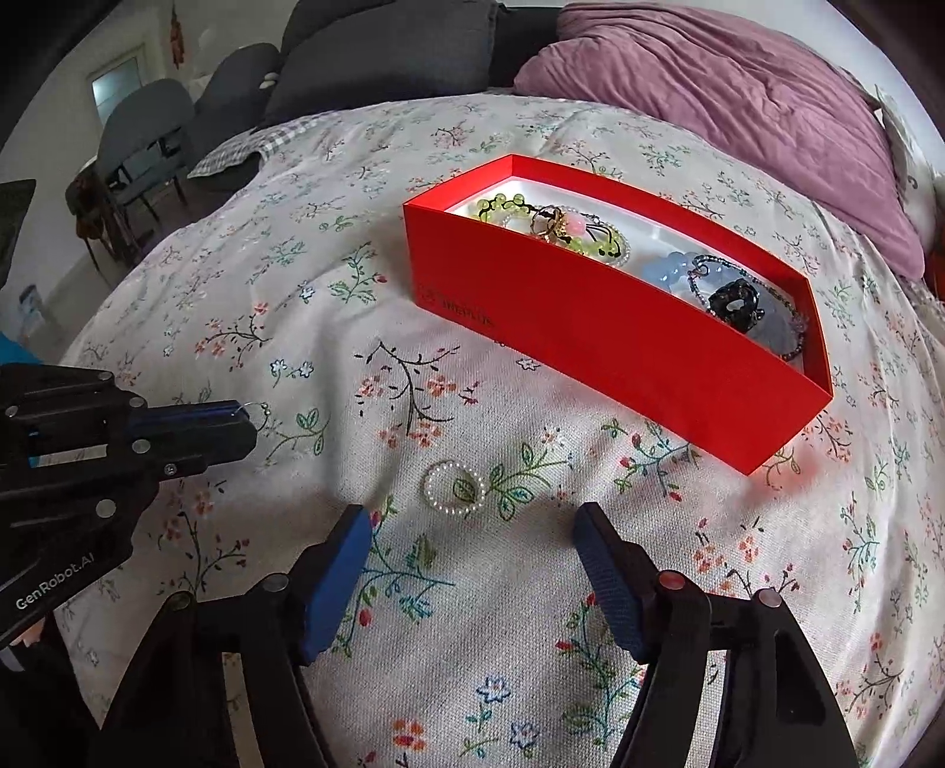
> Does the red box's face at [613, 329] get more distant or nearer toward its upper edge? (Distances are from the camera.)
nearer
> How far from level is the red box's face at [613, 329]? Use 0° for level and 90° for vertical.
87 degrees
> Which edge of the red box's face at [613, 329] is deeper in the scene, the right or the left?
the left edge
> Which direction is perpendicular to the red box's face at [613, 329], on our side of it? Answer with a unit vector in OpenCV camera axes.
[-0.57, 0.63, -0.53]
